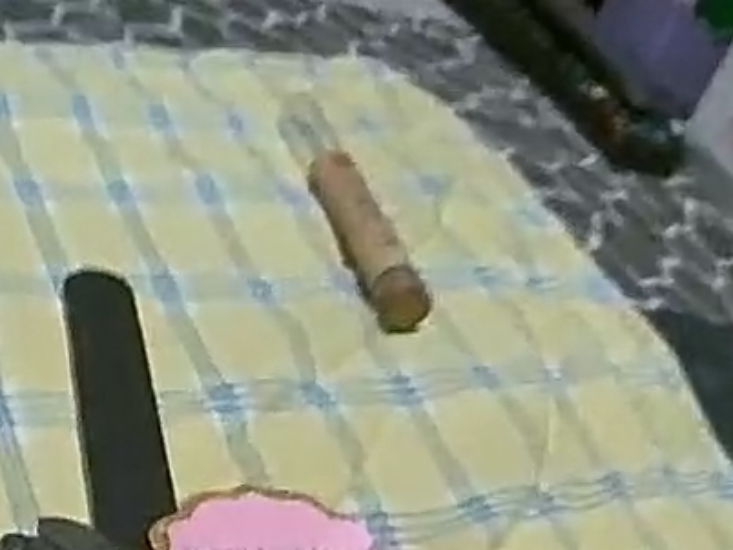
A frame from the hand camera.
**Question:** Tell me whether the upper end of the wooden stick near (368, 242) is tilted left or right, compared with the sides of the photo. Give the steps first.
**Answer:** Ends: upper (320, 152); lower (415, 332)
Result: left

